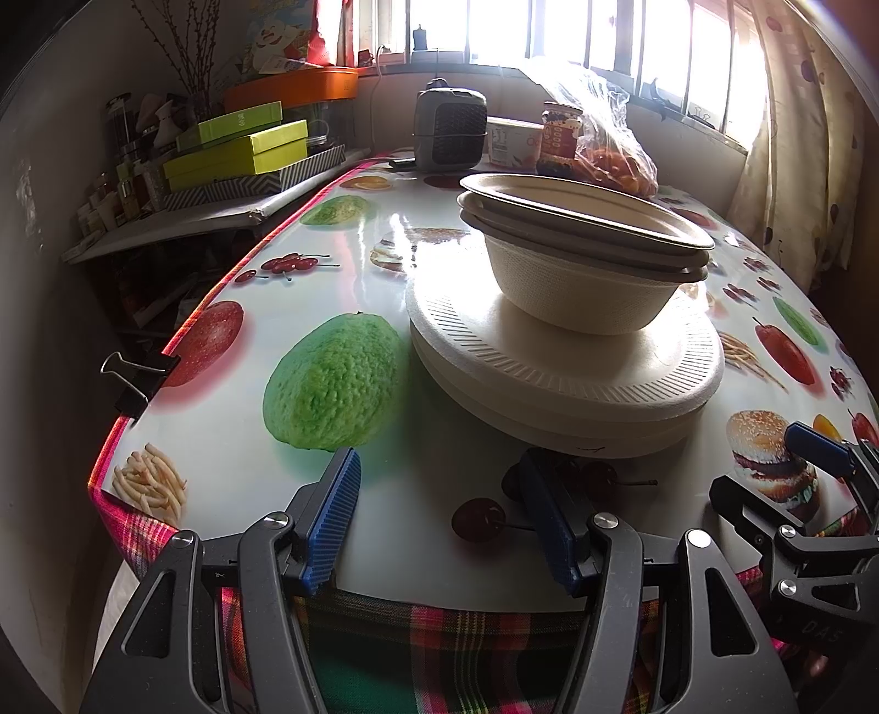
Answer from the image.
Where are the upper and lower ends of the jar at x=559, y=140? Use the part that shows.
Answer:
x=563, y=103 and x=555, y=177
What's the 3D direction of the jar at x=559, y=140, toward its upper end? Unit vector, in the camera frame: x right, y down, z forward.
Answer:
x=0.01, y=-0.74, z=-0.68
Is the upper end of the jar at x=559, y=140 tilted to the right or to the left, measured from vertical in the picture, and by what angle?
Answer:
to the right by 6 deg
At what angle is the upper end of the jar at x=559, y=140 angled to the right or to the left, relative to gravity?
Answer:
to the left by 1 deg
